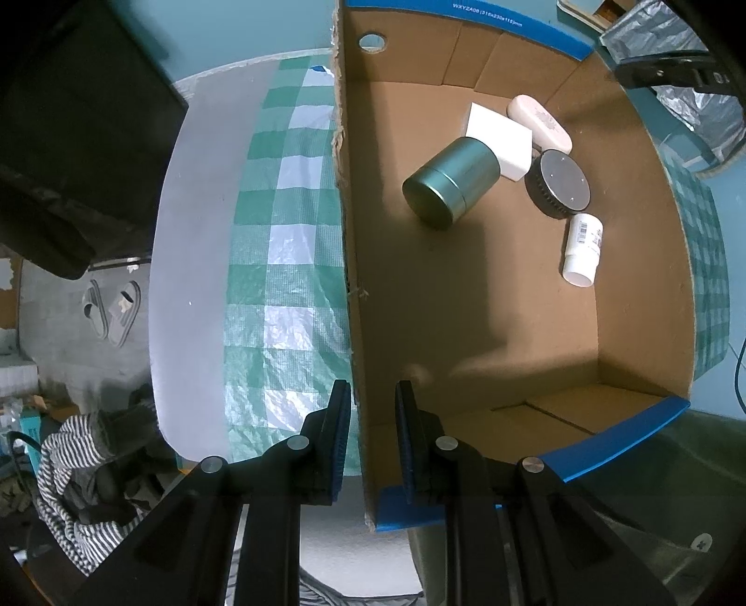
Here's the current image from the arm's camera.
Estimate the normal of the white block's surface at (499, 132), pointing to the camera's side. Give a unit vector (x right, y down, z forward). x=0.06, y=-0.06, z=-1.00
